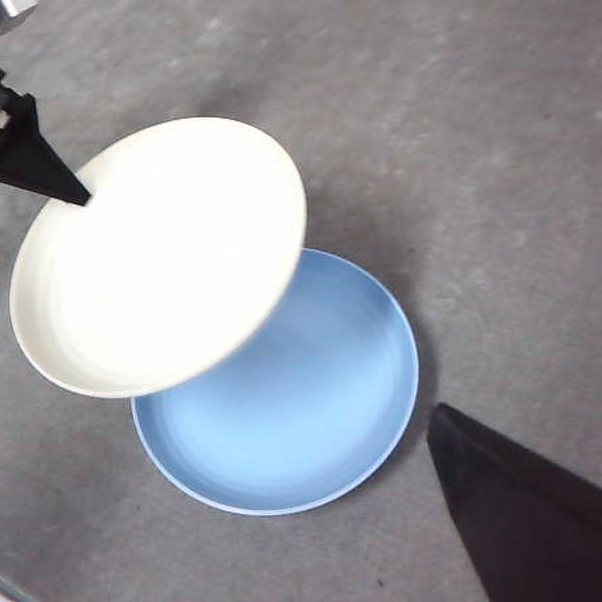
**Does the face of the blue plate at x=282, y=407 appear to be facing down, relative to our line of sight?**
No.

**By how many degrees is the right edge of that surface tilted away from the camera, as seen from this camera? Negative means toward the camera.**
-7

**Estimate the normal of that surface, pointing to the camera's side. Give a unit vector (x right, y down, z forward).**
x=-0.09, y=-0.50, z=-0.86

